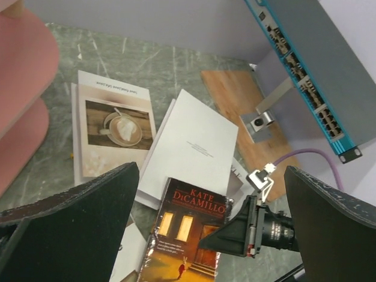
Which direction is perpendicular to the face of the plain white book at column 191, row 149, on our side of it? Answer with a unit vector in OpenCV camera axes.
(0.50, -0.45, -0.74)
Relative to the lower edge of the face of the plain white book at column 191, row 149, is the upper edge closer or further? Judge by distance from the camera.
Further
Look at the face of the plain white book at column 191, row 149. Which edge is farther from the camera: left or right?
Right
